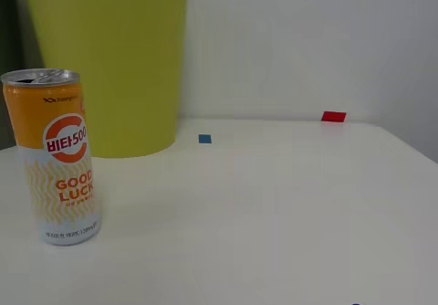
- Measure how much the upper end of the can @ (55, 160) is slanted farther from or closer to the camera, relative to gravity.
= 0 deg
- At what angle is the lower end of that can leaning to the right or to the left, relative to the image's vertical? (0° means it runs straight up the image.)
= right by 9 deg
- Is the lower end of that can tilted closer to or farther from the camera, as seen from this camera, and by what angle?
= farther by 23 deg
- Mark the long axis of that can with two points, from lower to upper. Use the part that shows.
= (69, 244) and (41, 68)
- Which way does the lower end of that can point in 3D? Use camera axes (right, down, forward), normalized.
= x=-0.08, y=0.93, z=0.35
